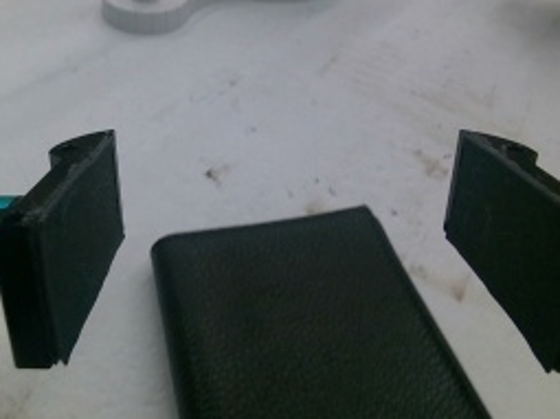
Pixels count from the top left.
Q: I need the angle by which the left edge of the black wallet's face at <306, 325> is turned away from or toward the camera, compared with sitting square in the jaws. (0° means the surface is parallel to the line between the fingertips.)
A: 6 degrees toward
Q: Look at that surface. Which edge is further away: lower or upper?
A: upper
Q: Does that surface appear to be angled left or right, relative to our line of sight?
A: right
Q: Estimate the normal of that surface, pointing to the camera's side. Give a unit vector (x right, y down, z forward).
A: [0.16, -0.64, -0.75]
